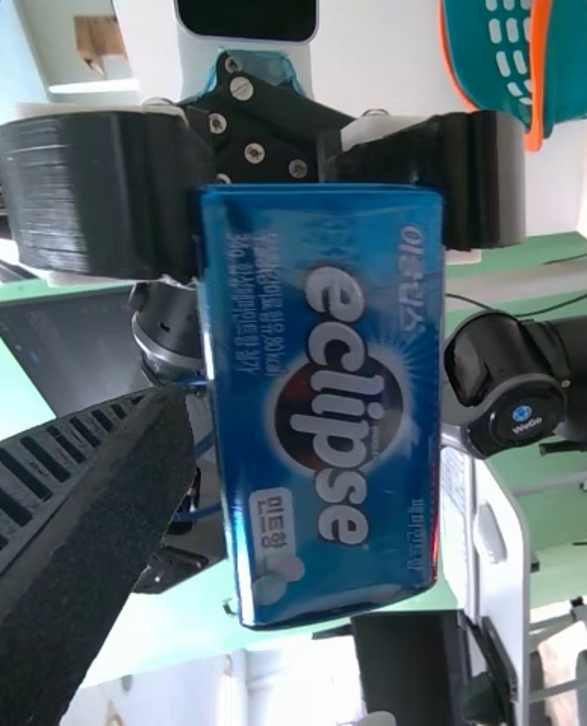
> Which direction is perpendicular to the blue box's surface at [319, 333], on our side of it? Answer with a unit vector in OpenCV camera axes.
[0.10, 0.30, -0.95]
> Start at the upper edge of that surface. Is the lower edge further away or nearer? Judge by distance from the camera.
further away
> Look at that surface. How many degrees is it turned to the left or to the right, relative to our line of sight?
8° to the right
